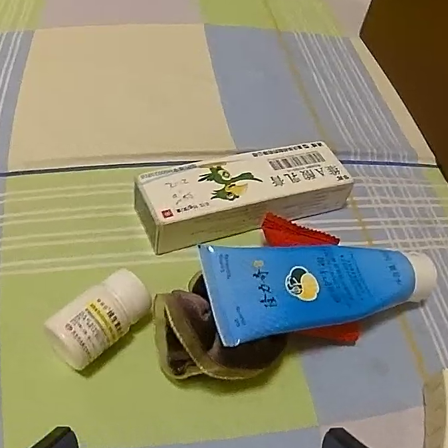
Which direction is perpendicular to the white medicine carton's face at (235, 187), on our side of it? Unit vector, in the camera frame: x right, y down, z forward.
x=0.17, y=-0.64, z=-0.75
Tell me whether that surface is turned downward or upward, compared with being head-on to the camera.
upward
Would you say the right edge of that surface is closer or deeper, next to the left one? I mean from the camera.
deeper
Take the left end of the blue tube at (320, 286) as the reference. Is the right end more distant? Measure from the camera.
yep
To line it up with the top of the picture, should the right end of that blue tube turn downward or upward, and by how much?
turn it 7° downward
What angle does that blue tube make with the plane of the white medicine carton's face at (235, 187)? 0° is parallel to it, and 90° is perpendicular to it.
6°
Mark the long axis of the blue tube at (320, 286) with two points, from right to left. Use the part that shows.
(435, 272) and (204, 301)
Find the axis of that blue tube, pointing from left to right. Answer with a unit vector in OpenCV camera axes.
x=0.91, y=-0.06, z=0.40
